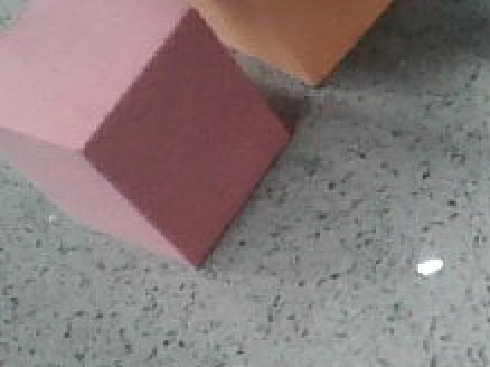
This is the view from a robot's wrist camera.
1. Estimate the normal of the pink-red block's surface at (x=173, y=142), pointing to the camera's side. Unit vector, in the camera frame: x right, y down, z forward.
[0.66, 0.23, -0.71]
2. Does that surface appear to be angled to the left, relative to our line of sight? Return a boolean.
false
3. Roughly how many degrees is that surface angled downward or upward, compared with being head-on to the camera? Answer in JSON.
{"direction": "down", "degrees": 16}
